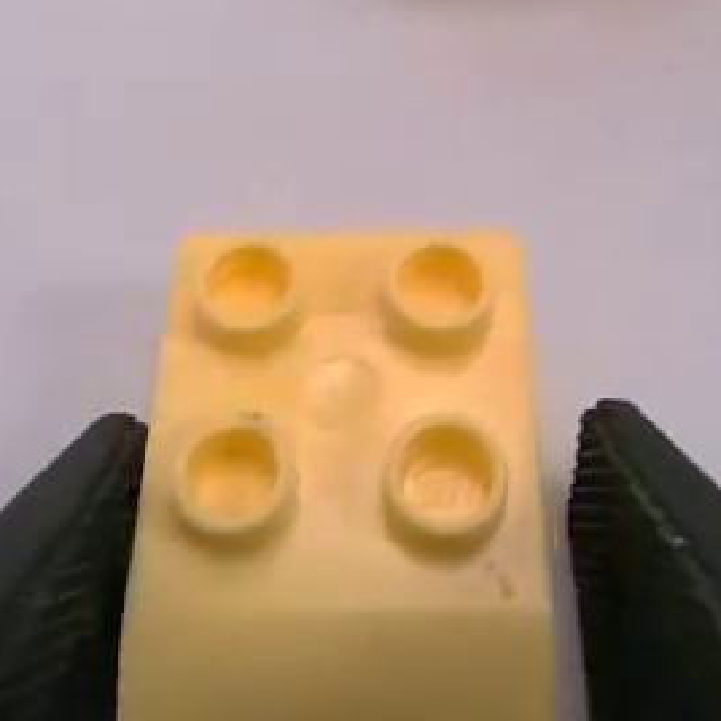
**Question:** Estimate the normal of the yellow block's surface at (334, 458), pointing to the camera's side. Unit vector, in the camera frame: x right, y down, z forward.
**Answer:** (0.00, -0.35, -0.94)

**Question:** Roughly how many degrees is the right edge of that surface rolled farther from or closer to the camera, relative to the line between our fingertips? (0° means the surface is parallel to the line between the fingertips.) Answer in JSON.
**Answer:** {"direction": "none", "degrees": 0}

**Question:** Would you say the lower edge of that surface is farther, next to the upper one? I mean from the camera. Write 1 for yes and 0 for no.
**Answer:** 0

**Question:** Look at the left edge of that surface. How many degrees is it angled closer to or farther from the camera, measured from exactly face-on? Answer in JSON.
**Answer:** {"direction": "farther", "degrees": 1}

